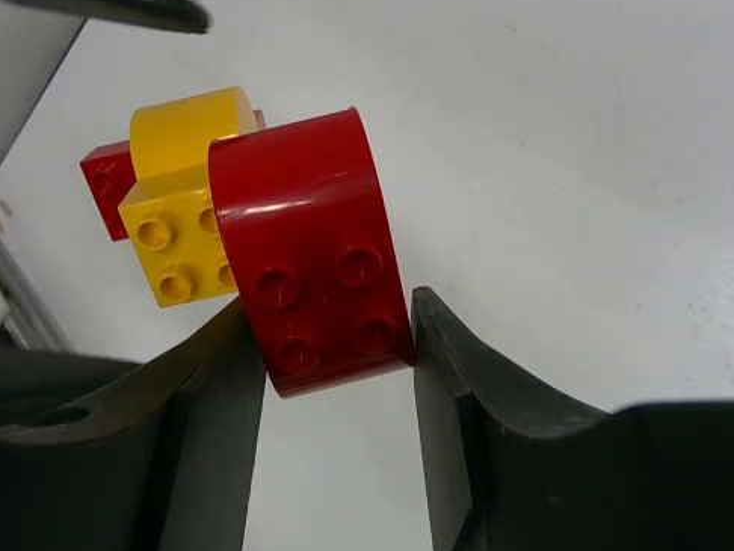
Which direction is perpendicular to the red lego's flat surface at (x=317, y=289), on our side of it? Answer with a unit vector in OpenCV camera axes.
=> (0.12, 0.46, -0.88)
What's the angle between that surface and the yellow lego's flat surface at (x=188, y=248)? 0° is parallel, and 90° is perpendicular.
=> 6 degrees.
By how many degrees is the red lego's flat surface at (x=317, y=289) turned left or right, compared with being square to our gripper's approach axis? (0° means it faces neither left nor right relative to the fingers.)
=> 8 degrees right.
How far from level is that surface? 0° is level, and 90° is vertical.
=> 46 degrees.
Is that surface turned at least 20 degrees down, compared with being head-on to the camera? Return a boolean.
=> True
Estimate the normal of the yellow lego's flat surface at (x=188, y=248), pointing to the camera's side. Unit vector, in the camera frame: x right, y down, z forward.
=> (0.02, 0.49, -0.87)
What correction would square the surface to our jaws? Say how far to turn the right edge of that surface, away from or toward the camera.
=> Turn it 1 degree toward the camera.
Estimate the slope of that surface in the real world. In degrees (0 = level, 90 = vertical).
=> 43 degrees.
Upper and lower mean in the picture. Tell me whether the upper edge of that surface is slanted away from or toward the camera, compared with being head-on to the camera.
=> Toward.
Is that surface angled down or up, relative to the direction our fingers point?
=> Up.
